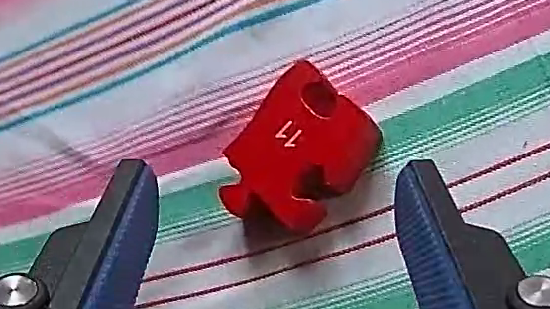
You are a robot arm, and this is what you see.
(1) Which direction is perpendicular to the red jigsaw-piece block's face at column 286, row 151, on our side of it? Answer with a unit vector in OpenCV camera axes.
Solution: [-0.34, -0.24, -0.91]
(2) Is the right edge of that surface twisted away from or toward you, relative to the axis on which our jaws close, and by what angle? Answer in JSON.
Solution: {"direction": "toward", "degrees": 20}
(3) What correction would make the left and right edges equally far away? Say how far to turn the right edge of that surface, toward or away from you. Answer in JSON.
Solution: {"turn": "away", "degrees": 20}
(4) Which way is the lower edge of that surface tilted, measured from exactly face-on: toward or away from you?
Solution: toward
